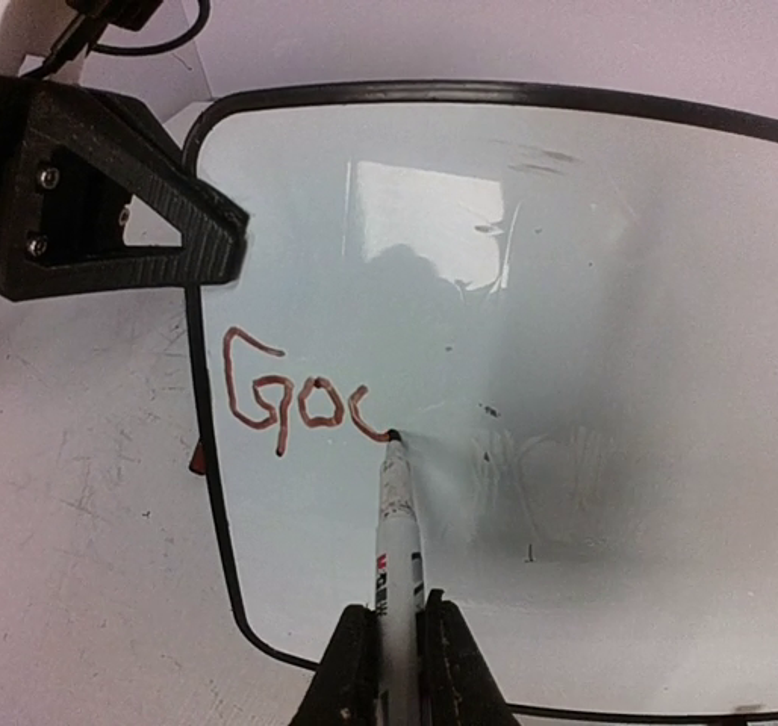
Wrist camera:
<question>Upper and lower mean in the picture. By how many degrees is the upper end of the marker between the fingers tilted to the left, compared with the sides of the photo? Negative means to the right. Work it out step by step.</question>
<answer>Ends: upper (398, 439); lower (400, 725)
Result: 0</answer>
